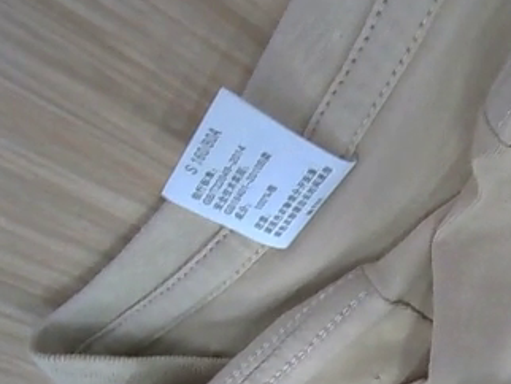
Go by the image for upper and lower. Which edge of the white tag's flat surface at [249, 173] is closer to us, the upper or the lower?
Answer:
the upper edge
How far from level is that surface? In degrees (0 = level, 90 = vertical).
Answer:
7 deg
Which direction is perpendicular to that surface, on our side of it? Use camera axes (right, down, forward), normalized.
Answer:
[-0.06, 0.58, -0.82]
